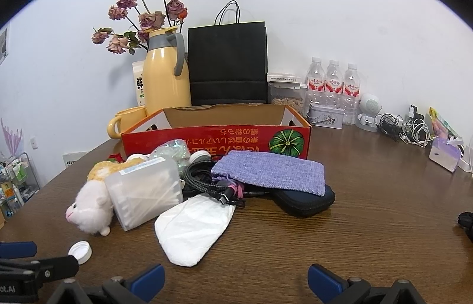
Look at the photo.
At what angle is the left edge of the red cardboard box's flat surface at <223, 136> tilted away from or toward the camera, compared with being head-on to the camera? 5° away
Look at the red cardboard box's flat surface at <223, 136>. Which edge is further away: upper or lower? lower
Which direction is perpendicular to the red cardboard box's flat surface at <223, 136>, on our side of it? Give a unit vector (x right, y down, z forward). [-0.03, 0.40, -0.92]
